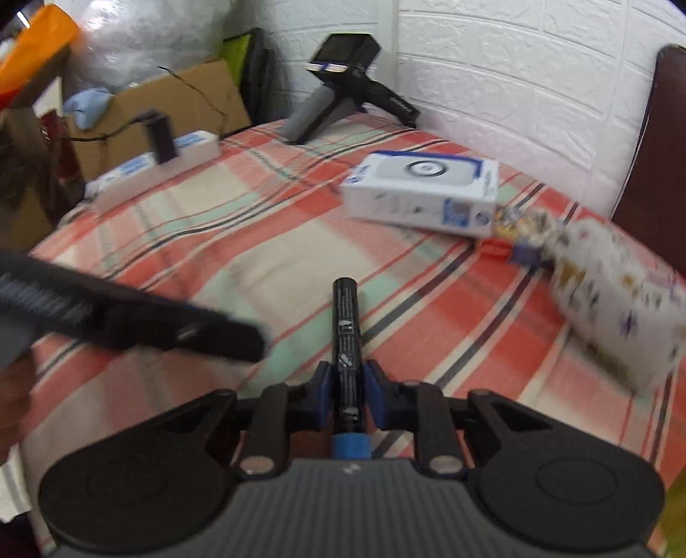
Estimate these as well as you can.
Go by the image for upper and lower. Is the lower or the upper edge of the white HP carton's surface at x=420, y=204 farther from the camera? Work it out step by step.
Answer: Normal (right, down, forward): (-0.44, 0.66, -0.62)
Result: The lower edge
